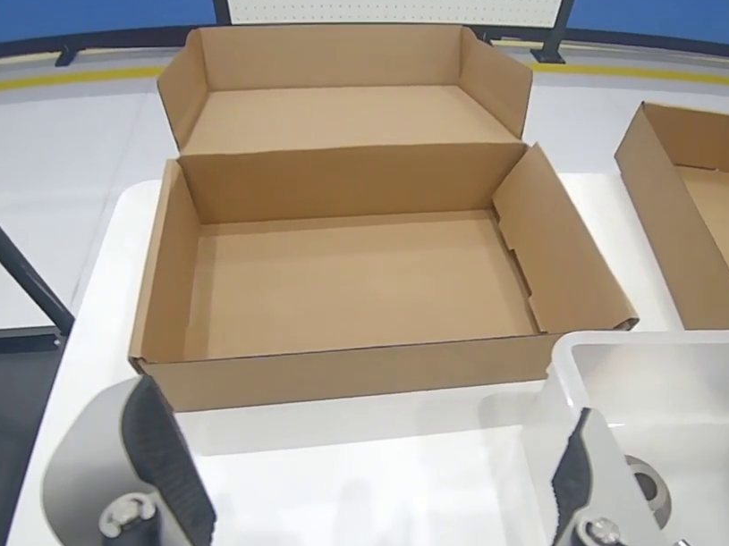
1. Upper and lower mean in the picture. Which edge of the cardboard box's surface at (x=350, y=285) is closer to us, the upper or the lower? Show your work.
Normal (right, down, forward): [0.07, -0.70, -0.71]
Result: The lower edge
